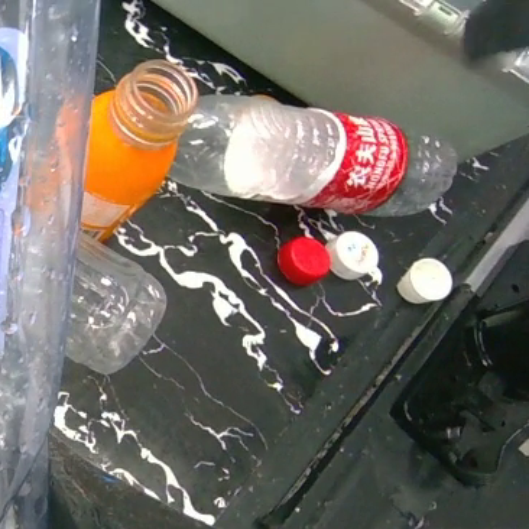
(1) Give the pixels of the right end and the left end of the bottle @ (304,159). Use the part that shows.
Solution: (448,188) and (182,133)
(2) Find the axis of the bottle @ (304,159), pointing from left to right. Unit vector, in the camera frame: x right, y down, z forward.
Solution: [0.85, 0.22, 0.47]
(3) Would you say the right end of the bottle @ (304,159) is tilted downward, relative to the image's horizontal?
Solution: Yes
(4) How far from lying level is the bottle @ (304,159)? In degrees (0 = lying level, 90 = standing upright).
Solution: 5°
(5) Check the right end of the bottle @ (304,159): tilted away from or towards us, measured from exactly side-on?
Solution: Away from us
